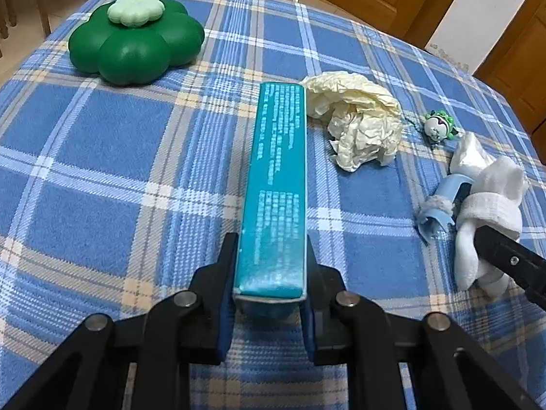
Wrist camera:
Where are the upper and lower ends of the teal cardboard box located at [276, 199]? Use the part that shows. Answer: [284, 82] and [268, 314]
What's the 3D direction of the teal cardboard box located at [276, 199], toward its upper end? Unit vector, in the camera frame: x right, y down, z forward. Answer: x=0.07, y=-0.92, z=0.38
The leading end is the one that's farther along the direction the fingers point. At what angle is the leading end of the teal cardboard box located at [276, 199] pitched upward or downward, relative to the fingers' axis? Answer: up by 45 degrees
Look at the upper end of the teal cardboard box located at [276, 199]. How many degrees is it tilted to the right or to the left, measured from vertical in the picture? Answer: right by 4 degrees
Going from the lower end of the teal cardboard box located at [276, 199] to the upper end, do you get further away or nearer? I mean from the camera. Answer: further away
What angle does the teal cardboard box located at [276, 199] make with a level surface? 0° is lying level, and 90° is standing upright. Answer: 7 degrees
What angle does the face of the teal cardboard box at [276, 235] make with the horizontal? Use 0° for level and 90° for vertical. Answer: 16 degrees
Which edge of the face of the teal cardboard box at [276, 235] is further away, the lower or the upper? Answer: upper
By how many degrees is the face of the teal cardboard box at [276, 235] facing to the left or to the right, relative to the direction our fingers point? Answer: left by 1 degree
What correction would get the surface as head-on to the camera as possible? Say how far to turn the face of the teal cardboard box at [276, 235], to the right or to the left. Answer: turn it left by 1 degree
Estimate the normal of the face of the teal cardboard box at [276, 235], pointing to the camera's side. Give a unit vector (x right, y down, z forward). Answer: x=0.00, y=-0.38, z=-0.92
